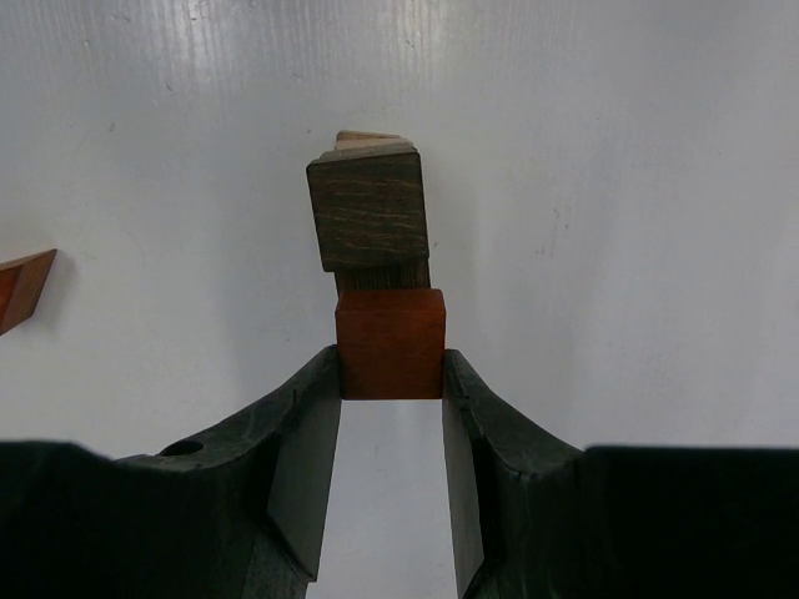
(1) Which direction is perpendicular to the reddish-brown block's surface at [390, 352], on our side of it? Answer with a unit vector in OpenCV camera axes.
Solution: (0.02, 0.39, -0.92)
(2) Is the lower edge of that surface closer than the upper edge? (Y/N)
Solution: N
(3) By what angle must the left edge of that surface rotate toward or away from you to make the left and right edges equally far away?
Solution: 0°
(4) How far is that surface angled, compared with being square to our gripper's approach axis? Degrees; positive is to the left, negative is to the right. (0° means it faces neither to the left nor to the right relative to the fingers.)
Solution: -3
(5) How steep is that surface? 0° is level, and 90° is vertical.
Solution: 3°
